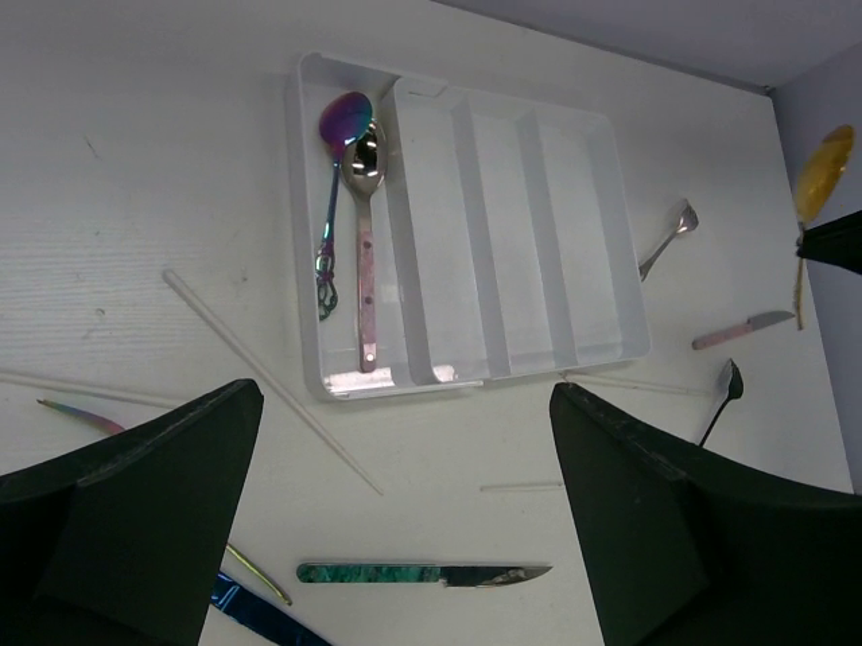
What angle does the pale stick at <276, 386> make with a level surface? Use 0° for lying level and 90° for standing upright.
0°
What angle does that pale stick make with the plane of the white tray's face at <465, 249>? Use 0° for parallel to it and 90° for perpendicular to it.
0°
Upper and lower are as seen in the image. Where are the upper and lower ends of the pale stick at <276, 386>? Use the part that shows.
<164, 271> and <383, 494>
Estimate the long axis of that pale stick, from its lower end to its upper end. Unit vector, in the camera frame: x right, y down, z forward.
[-0.64, -0.74, -0.22]
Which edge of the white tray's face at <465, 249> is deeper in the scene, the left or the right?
right
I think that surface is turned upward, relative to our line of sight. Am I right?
yes
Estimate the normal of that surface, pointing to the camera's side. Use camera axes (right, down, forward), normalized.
[0.48, -0.15, -0.86]
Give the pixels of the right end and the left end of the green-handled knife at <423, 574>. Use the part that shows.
<550, 577> and <296, 571>
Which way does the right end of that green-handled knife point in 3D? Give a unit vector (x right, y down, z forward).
[0.85, 0.24, 0.46]
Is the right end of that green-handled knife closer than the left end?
no
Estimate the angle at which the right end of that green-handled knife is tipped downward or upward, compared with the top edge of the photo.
down by 1°
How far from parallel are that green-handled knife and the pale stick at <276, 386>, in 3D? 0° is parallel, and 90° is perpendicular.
35°
